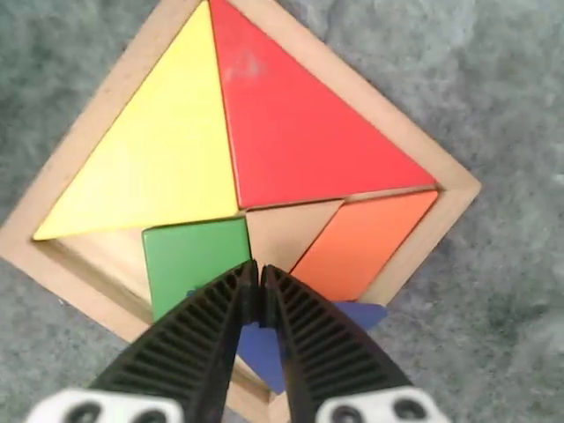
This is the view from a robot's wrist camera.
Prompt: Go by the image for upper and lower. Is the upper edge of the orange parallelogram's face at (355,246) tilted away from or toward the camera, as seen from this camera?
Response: Toward

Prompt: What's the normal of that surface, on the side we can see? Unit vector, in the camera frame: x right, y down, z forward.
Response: (0.05, 0.17, -0.98)

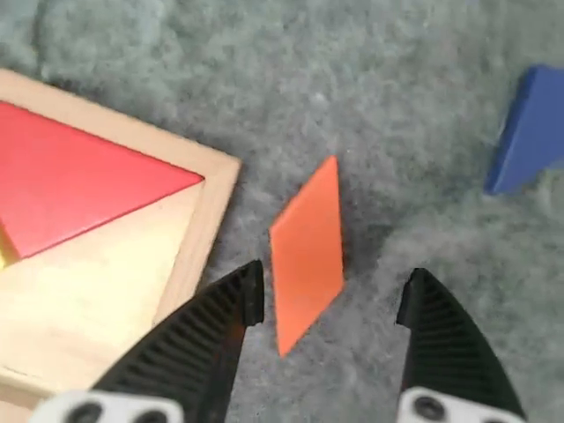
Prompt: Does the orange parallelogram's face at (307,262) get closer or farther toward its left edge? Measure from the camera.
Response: Closer

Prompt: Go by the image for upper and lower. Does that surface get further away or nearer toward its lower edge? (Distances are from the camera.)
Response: Further away

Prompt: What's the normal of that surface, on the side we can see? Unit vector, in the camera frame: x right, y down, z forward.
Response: (0.21, 0.13, -0.97)

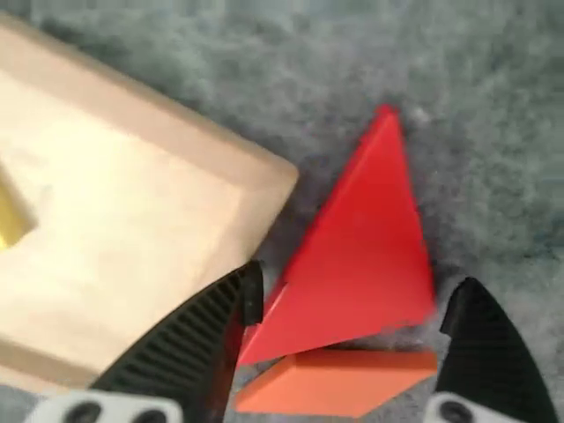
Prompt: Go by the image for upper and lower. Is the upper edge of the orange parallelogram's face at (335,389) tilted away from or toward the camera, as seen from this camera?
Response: Toward

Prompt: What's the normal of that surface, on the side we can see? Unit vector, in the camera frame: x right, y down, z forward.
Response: (-0.02, 0.54, -0.84)

